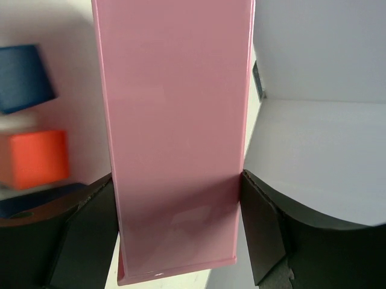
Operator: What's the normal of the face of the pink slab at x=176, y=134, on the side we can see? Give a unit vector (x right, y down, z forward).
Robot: [0.18, 0.29, -0.94]
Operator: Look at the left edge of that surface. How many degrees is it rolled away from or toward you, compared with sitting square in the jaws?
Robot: Toward by 11°.
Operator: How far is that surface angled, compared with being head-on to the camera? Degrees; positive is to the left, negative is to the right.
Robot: -7
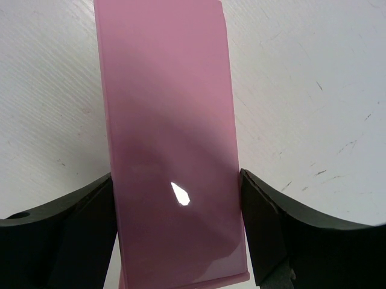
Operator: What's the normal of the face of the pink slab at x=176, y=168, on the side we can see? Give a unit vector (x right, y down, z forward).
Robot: [0.22, 0.13, -0.97]
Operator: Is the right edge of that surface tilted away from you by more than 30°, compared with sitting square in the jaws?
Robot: No.
